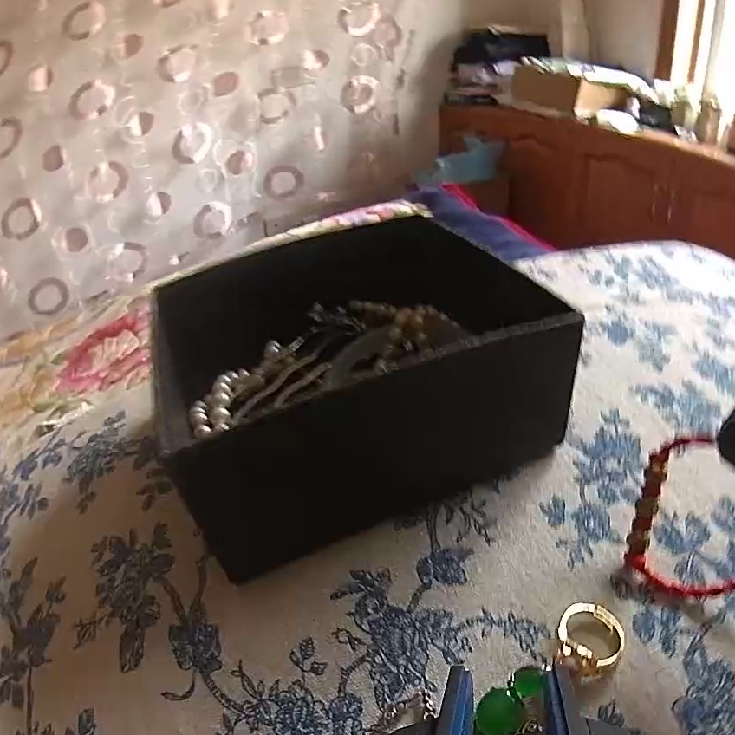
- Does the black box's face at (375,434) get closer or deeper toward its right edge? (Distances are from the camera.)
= deeper
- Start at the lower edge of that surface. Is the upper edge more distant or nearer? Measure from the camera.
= nearer
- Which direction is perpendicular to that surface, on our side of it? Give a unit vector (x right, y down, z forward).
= x=0.36, y=0.47, z=-0.80
